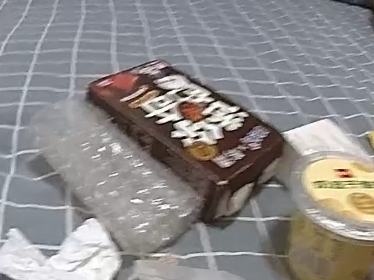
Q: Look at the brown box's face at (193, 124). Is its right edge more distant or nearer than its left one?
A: more distant
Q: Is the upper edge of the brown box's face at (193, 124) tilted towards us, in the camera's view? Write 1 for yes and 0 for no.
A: 0
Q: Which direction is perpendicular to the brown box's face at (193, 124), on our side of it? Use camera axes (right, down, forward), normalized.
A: (0.17, -0.77, -0.62)
